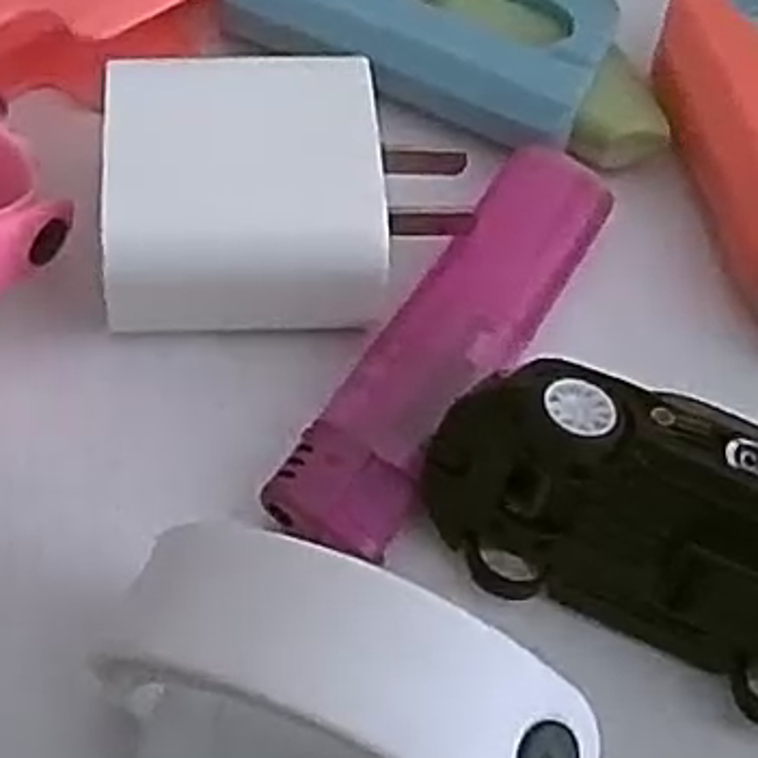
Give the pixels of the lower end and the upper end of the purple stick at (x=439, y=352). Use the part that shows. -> (x=294, y=539) and (x=579, y=163)
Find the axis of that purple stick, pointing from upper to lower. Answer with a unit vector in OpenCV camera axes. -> [-0.55, 0.69, -0.47]
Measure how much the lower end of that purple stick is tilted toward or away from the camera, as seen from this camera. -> 31 deg toward
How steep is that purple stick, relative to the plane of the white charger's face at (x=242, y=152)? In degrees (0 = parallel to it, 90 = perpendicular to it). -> 1 deg
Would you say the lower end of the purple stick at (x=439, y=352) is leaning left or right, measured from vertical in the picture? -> left
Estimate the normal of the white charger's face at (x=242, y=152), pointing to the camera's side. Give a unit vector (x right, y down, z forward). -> [0.13, -0.46, -0.88]
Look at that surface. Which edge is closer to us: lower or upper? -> lower
